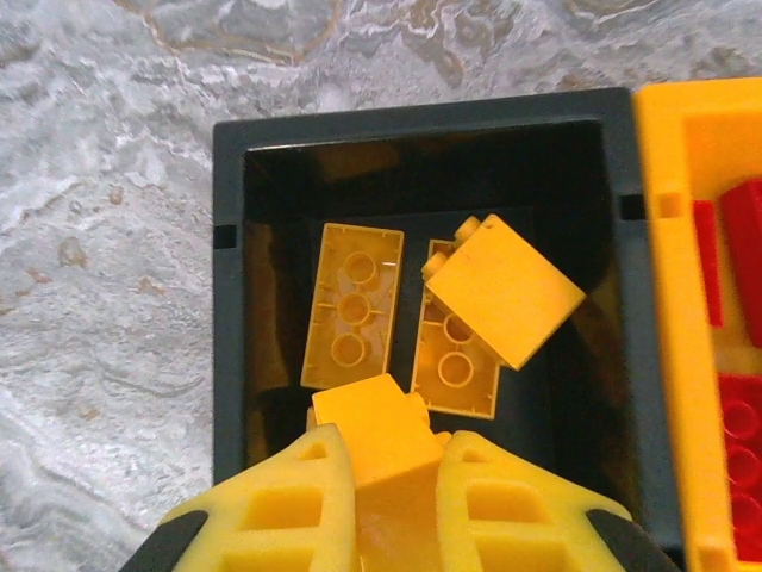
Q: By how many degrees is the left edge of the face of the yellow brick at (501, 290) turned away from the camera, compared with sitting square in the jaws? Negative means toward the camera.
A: 4
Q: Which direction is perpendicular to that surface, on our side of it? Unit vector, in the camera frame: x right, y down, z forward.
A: (-0.10, -0.11, -0.99)
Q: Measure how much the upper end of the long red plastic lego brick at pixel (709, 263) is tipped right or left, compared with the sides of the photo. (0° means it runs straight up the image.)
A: Left by 6 degrees.
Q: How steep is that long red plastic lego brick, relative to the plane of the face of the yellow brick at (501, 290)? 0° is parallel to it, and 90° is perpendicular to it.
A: 1 degree.
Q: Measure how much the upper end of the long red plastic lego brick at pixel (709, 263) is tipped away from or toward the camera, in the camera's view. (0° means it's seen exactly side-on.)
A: Away by 6 degrees.
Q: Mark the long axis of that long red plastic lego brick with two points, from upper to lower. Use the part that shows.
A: (702, 199) and (716, 327)
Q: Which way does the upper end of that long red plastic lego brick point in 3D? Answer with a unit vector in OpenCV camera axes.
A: (-0.04, -0.99, 0.10)
